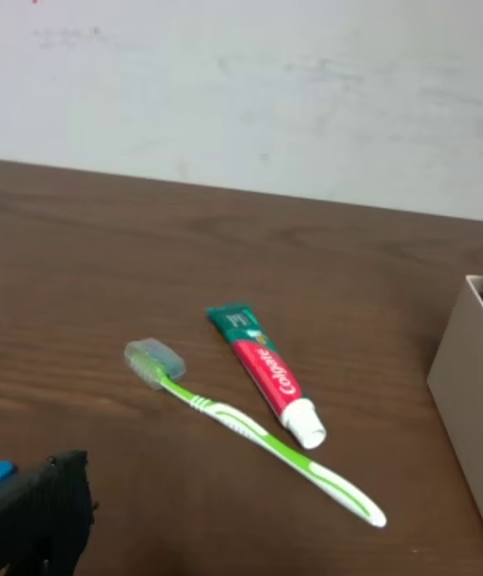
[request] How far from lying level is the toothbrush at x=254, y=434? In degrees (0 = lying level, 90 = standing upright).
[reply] 0 degrees
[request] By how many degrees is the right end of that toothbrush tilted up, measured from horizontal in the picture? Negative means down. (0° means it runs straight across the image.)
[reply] -33
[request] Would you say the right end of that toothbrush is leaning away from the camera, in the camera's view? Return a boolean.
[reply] false
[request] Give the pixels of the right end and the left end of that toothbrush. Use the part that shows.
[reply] x=387, y=519 and x=124, y=350
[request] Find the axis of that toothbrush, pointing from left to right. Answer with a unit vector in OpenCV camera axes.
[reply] (0.77, 0.41, -0.50)
